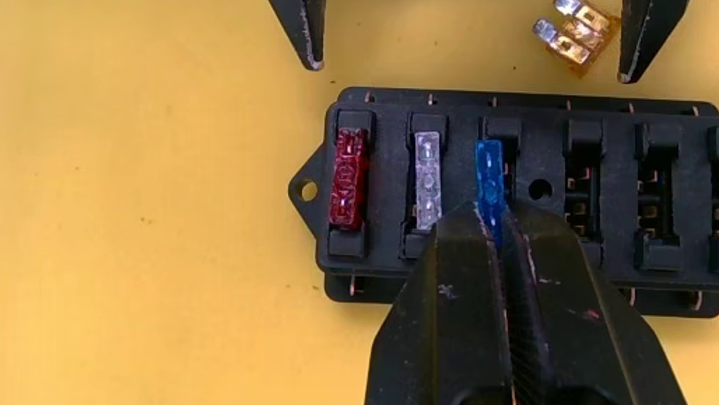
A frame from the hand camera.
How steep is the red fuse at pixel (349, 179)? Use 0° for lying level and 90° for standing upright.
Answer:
1°
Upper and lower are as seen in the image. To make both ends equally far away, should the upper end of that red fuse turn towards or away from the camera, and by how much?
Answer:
Turn it 7° towards the camera
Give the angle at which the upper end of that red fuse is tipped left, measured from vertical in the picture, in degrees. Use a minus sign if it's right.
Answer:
-6
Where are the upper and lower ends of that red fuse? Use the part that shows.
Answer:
(355, 128) and (343, 230)
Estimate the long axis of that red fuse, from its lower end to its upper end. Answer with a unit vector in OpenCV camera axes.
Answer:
[0.10, -0.99, 0.09]
